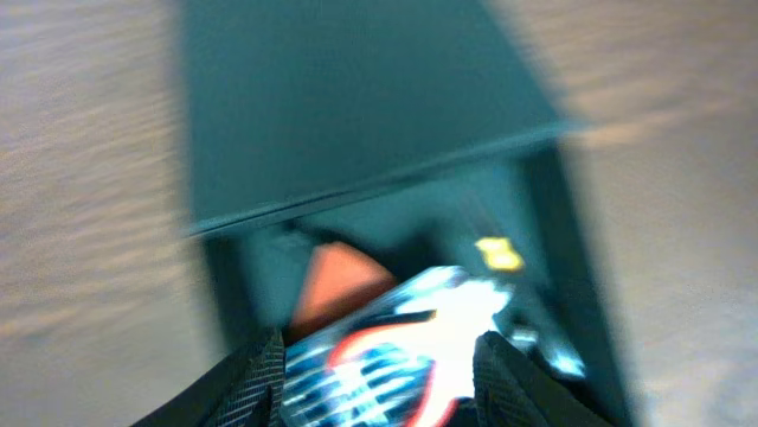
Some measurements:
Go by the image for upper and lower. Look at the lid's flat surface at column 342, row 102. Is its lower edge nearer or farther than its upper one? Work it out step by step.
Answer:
Normal (right, down, forward): x=-0.07, y=-0.44, z=-0.90
Result: Nearer.
